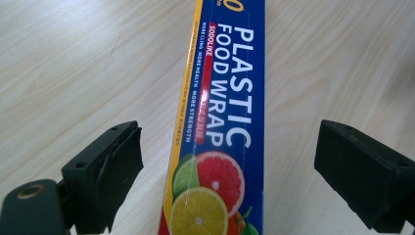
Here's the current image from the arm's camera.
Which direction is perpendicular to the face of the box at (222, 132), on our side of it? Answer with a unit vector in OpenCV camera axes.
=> [0.10, -0.37, -0.92]
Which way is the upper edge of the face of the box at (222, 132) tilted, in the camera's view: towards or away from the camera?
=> away
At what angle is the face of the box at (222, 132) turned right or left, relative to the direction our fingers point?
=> 7° right
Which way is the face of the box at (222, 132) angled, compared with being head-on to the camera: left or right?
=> right
